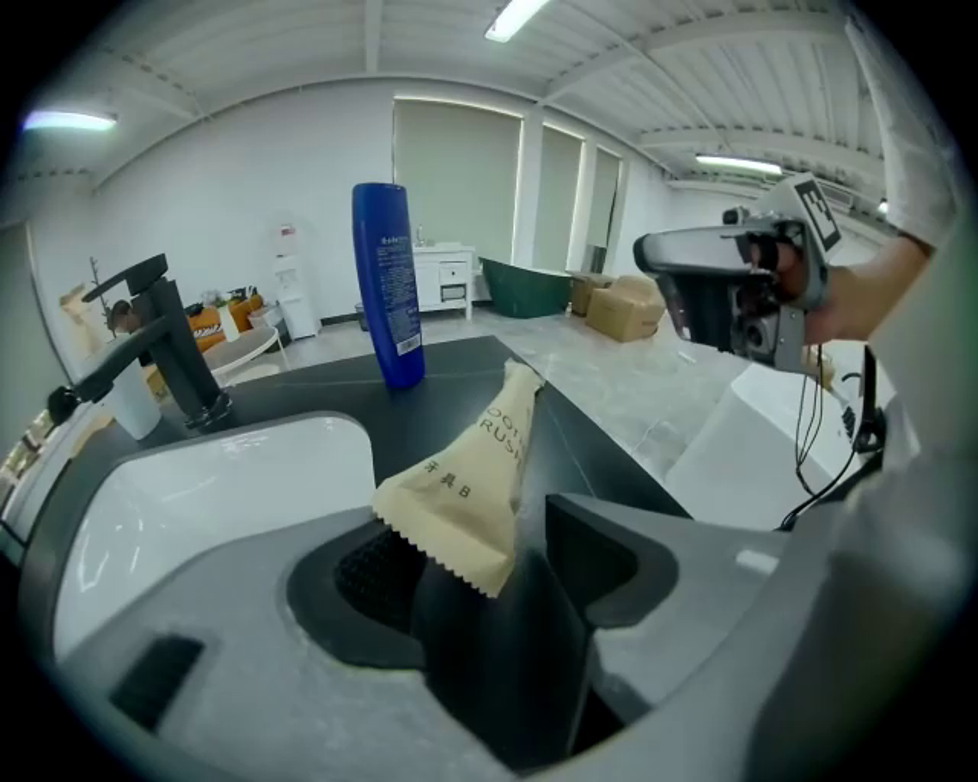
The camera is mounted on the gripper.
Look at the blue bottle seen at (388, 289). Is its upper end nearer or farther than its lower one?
Nearer

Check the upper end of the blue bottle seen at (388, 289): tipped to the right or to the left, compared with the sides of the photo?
Left

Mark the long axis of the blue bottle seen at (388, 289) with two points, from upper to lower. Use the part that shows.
(377, 182) and (406, 387)

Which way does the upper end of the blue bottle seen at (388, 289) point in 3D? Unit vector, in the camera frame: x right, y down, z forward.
[0.02, -0.80, -0.60]

